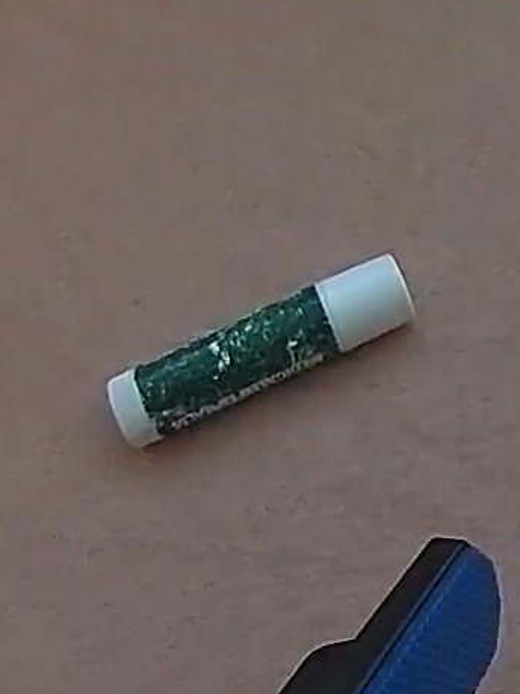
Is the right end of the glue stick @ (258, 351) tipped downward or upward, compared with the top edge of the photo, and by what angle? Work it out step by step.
Ends: right (404, 282); left (116, 423)
Result: Upward by 26°
